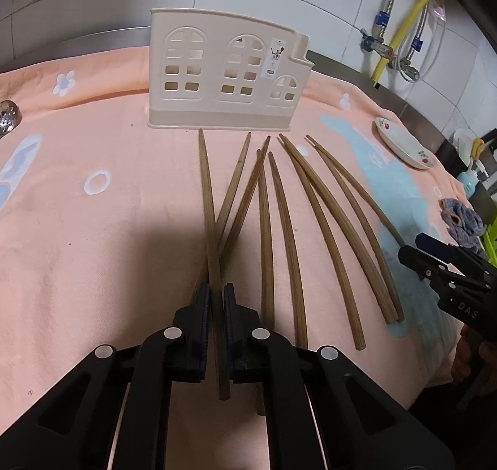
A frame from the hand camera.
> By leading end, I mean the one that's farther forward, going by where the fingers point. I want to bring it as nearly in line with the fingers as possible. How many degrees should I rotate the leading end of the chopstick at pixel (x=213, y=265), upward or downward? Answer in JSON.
{"turn": "down", "degrees": 41}
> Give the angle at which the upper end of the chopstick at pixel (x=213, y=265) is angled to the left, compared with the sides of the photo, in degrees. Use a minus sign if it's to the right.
5
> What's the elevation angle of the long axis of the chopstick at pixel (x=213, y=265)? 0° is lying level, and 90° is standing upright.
1°.
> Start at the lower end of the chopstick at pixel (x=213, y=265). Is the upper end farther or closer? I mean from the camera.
Farther.
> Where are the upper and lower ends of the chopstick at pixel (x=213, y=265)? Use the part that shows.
(x=202, y=129) and (x=225, y=399)
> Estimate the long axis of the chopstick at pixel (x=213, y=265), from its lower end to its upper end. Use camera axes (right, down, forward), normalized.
[-0.16, -0.83, 0.53]
